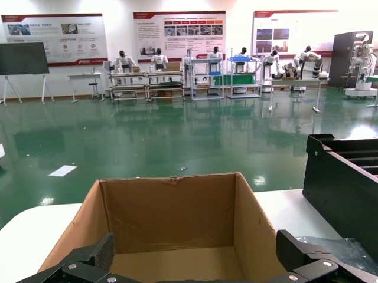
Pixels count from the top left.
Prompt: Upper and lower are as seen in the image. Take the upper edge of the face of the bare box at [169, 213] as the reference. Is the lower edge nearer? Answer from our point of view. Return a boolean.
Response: false

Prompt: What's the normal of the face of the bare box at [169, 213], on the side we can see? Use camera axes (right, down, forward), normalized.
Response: [0.05, 0.32, -0.95]

